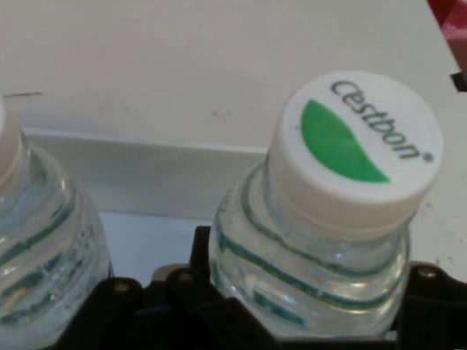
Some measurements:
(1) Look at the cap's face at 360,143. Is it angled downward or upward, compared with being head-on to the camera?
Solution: Up.
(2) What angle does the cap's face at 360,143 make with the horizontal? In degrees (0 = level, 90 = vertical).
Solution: 4°.
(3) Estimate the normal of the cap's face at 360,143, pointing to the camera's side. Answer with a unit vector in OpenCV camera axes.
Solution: [0.04, -0.55, -0.83]
